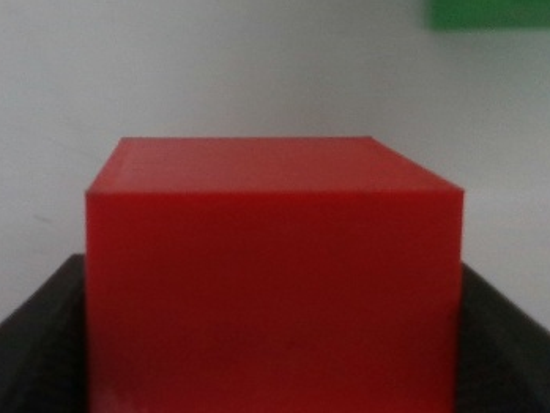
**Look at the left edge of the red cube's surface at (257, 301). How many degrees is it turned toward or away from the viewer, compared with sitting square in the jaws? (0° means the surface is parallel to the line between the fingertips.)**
Toward the viewer by 4°.

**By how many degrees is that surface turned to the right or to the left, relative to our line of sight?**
To the right by 7°.

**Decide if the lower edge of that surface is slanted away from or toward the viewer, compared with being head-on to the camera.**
Away from the viewer.

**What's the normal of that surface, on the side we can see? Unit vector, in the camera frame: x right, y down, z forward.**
[0.14, 0.22, -0.96]

